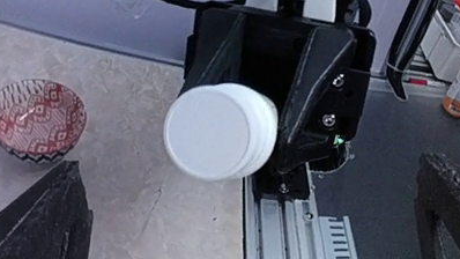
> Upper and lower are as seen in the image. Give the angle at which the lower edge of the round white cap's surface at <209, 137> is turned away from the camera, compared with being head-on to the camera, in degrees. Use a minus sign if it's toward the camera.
7
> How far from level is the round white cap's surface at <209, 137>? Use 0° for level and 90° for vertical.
57°
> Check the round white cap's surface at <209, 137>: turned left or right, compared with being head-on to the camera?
left
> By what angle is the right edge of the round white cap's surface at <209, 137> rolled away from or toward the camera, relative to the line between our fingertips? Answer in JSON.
{"direction": "toward", "degrees": 11}
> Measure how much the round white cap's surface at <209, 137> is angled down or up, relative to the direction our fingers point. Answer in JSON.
{"direction": "up", "degrees": 41}
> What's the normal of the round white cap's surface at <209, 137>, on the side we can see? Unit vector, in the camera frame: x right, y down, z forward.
[-0.24, 0.10, -0.97]
